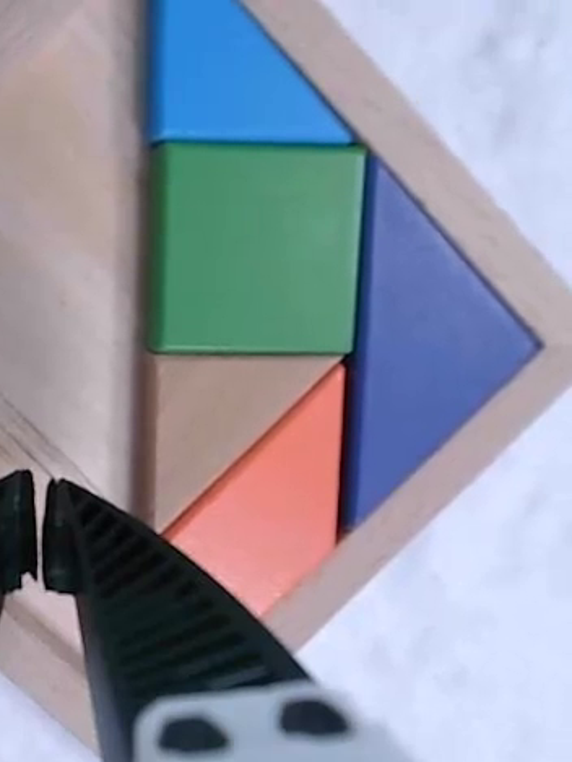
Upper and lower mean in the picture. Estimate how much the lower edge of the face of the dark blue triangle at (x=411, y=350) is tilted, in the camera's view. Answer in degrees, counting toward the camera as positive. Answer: -5
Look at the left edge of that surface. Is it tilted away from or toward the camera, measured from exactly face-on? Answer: toward
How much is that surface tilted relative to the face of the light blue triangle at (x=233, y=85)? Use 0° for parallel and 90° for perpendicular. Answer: 3 degrees
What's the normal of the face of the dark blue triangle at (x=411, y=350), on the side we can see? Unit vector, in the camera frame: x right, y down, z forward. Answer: [0.38, 0.12, -0.92]
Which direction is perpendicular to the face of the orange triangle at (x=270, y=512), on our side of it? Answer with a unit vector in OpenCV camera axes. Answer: [0.37, 0.14, -0.92]
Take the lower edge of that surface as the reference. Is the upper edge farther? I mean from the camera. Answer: no
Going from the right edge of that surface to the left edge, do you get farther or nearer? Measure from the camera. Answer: nearer
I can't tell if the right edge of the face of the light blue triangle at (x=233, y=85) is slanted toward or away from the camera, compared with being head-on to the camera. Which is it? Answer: away
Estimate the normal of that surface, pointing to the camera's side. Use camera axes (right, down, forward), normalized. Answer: [0.36, 0.07, -0.93]
